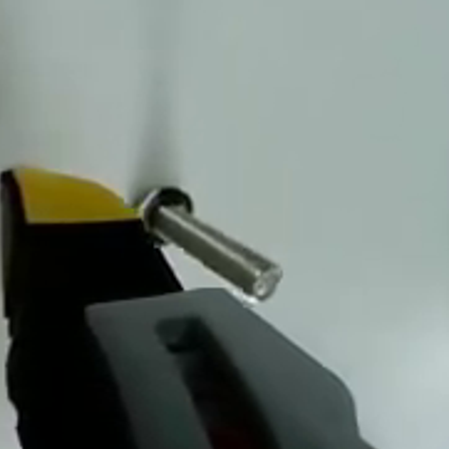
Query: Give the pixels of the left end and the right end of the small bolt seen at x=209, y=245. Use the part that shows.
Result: x=142, y=198 and x=274, y=290
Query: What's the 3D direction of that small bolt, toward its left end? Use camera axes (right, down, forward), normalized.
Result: [-0.54, -0.33, 0.78]
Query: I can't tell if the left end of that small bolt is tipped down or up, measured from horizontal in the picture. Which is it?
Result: up
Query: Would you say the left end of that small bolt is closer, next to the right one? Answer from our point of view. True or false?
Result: false
